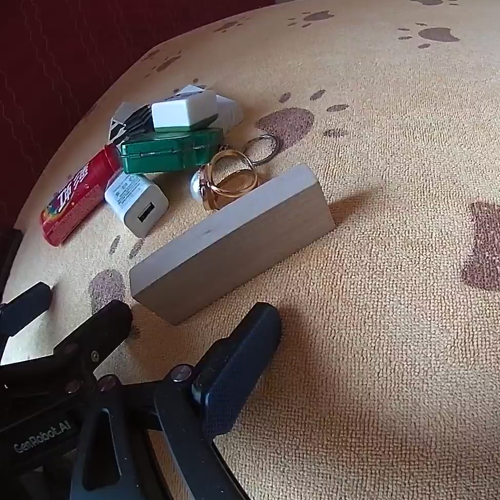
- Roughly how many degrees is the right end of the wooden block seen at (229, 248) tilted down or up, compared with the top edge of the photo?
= up by 32°
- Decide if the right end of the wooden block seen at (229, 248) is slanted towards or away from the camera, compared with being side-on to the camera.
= towards
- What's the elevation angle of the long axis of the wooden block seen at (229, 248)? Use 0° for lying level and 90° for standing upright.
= 0°
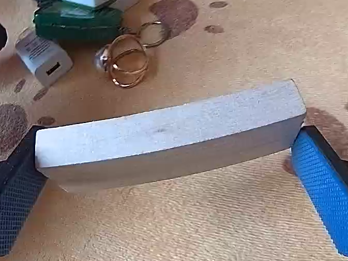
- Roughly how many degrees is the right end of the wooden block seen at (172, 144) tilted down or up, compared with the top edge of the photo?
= up by 13°
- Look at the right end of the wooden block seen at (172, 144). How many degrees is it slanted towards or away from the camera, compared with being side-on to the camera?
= towards by 4°
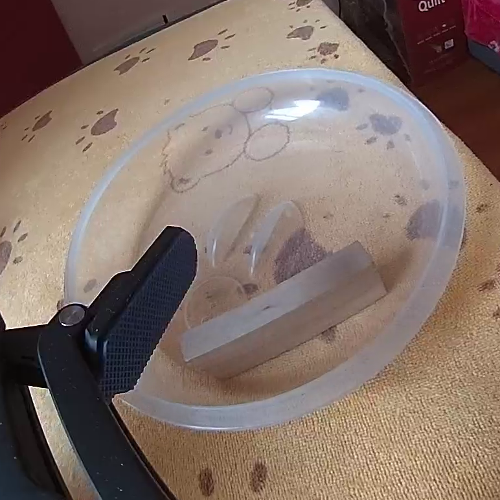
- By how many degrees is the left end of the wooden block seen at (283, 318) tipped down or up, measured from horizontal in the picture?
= down by 28°
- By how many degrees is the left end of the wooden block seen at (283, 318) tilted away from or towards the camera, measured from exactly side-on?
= away by 9°
